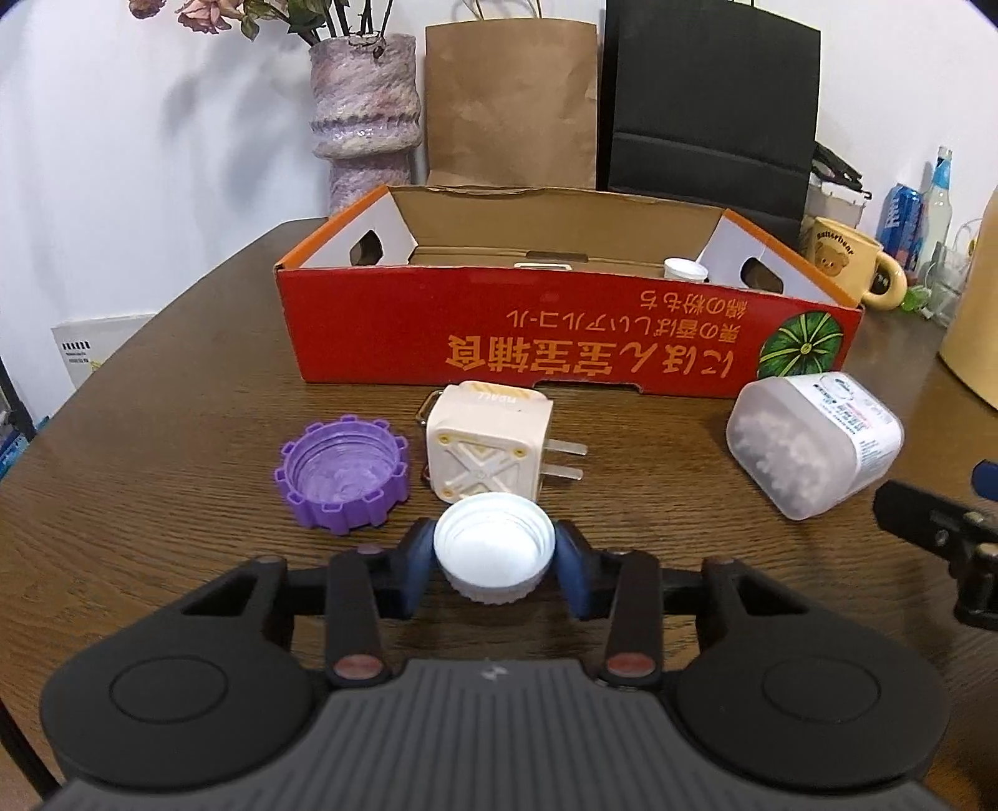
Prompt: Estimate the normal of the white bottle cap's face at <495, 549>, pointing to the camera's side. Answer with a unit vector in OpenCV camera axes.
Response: [0.06, -0.53, -0.85]

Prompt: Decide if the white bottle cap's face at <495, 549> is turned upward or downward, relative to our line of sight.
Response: Up

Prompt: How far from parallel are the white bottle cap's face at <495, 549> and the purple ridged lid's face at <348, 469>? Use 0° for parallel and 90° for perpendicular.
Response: 15 degrees

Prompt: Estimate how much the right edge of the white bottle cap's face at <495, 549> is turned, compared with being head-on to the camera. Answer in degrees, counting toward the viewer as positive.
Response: -3

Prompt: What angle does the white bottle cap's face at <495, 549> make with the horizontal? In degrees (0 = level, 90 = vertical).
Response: 21 degrees

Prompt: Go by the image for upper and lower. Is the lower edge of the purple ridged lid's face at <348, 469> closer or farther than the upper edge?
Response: Closer

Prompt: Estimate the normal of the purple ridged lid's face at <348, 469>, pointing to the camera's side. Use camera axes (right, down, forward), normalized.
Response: [-0.05, -0.71, -0.70]

